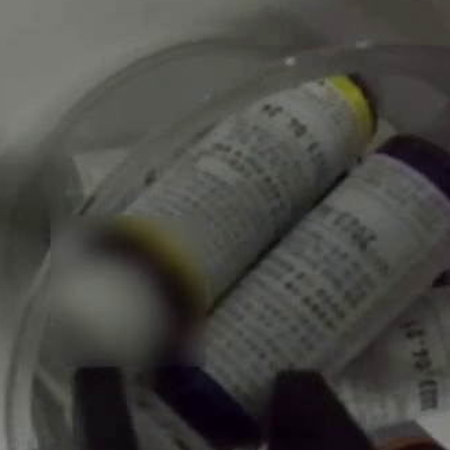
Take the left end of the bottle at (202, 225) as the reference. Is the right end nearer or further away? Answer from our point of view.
further away
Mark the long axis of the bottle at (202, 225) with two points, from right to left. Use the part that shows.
(360, 82) and (56, 358)
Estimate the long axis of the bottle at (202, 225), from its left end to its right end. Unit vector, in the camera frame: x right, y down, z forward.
(0.66, -0.61, 0.45)
